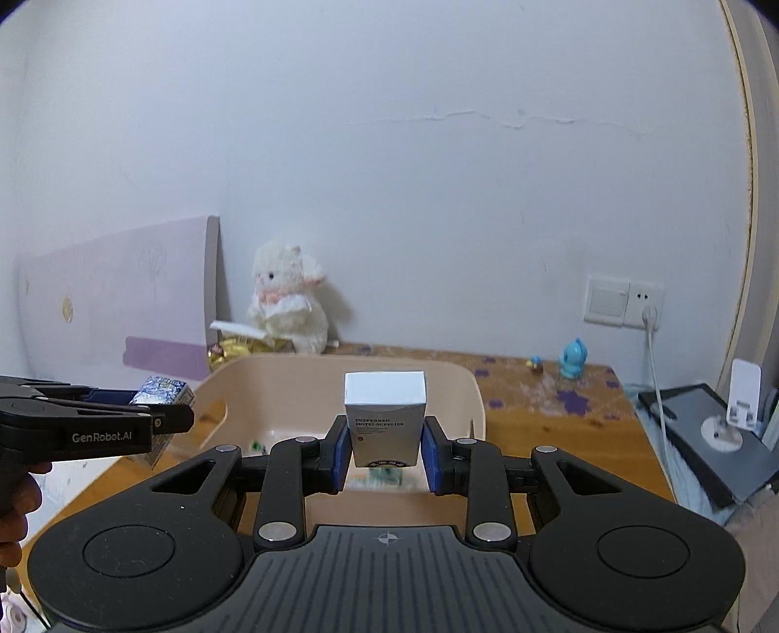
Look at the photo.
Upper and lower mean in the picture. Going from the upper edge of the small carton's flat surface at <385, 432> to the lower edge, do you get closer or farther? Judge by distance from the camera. Farther
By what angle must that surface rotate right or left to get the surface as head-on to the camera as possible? 0°
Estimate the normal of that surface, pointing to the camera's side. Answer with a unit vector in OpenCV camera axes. [0.01, 0.57, -0.82]
